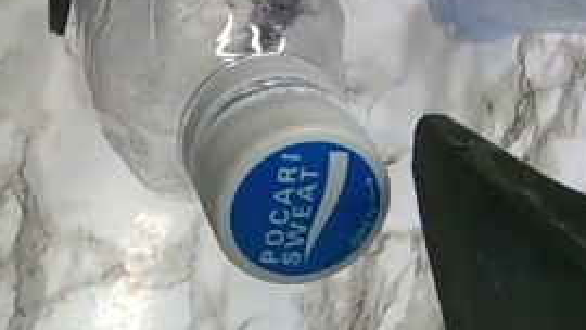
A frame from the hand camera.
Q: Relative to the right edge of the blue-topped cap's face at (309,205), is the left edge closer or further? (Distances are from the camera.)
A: Closer
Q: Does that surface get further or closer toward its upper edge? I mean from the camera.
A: Closer
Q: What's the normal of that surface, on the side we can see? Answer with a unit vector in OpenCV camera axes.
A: [0.26, 0.56, -0.78]
